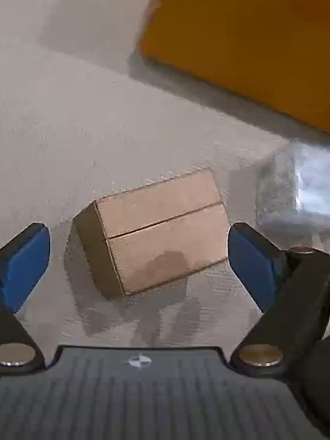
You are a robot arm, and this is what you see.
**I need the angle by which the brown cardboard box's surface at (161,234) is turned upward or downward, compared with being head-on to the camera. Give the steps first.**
Normal (right, down, forward): (0.29, -0.18, -0.94)
Result: 9 degrees upward

